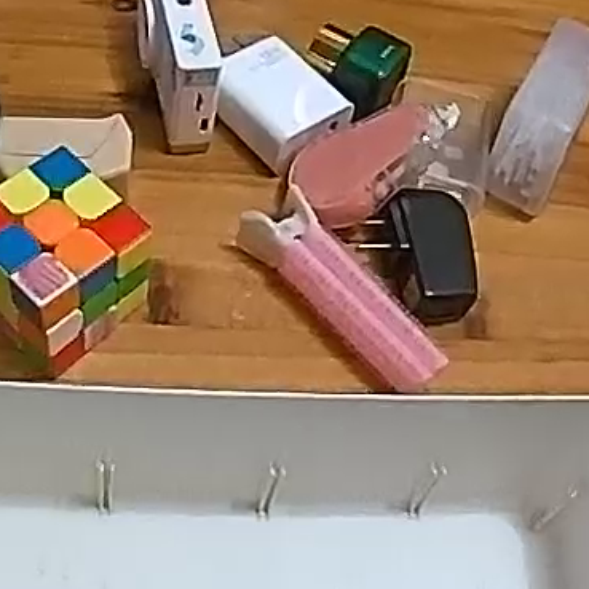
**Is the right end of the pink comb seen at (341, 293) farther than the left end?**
No

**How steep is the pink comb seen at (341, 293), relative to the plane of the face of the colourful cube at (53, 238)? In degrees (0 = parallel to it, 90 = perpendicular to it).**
1 degree

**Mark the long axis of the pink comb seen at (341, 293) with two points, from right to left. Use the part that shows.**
(430, 382) and (251, 205)

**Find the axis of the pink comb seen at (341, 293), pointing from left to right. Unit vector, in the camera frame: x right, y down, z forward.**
(0.68, 0.68, -0.27)

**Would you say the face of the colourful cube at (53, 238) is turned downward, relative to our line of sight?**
No

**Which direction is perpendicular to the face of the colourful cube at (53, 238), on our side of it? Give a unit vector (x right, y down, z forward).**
(0.18, -0.53, -0.83)

